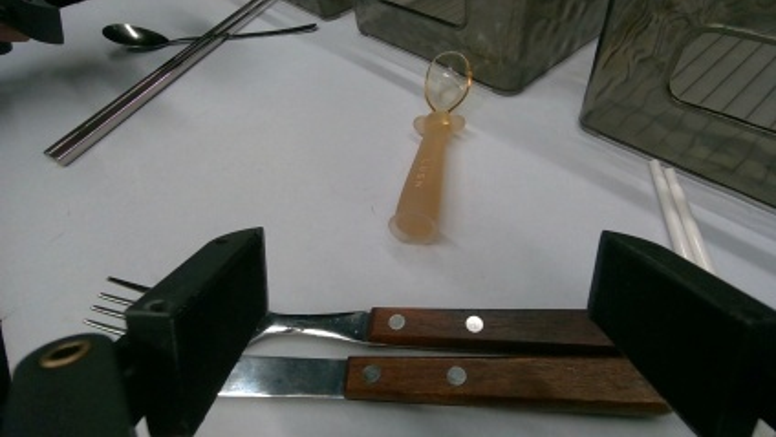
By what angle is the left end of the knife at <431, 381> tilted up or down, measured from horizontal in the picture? 2° up
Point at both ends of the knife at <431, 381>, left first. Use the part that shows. <223, 373> and <664, 388>
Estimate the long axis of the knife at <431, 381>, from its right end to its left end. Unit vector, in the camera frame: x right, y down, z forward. x=-0.98, y=0.04, z=0.18
